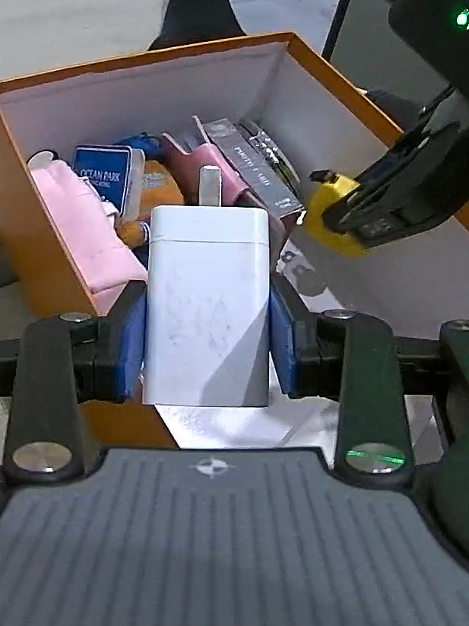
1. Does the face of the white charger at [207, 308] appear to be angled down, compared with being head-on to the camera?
No.
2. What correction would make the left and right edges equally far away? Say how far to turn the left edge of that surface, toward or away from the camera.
0 degrees.
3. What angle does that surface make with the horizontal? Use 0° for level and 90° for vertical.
21 degrees.
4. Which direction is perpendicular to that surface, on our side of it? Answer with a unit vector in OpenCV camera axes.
x=0.05, y=-0.14, z=-0.99
